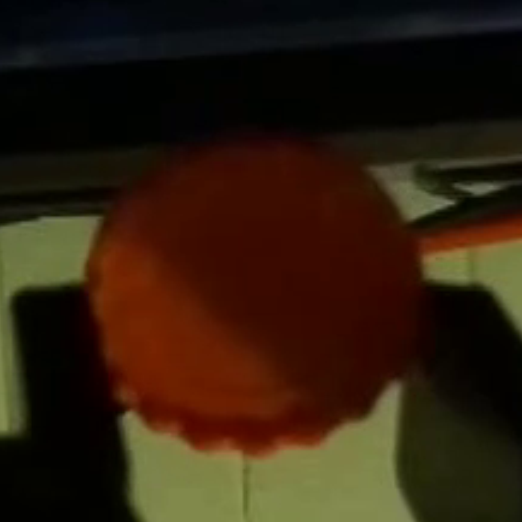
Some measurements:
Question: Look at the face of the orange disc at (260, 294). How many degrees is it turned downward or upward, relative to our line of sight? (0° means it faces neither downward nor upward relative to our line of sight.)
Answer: 3 deg up

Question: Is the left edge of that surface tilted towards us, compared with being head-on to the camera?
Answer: yes

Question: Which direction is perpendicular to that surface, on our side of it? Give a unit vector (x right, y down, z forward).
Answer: x=0.14, y=-0.06, z=-0.99

